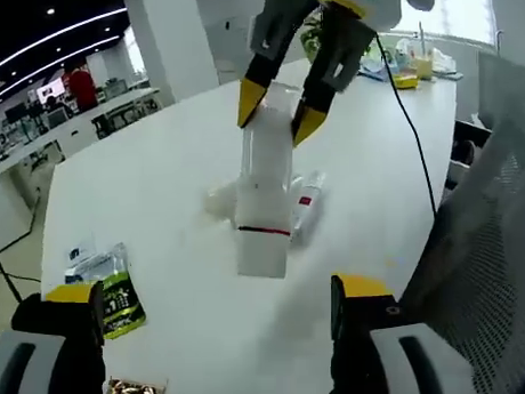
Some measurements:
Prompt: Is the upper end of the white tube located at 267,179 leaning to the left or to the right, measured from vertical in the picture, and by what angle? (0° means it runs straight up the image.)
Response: 4° to the right

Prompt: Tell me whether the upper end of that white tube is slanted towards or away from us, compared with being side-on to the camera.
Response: Away from us

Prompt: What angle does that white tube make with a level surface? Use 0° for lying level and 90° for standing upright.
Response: 32°

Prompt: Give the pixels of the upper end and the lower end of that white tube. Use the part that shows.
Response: 271,82 and 256,276

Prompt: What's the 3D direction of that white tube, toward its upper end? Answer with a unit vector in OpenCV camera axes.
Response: [0.08, -0.95, 0.31]

